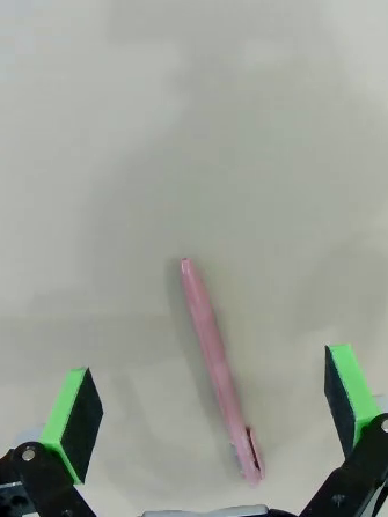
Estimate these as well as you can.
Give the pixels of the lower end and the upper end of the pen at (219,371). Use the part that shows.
(256,484) and (184,258)
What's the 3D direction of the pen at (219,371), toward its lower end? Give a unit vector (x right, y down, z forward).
x=0.27, y=0.89, z=0.36
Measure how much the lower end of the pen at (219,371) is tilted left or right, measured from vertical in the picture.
right by 18 degrees
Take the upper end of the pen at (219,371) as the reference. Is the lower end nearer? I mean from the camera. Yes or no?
no
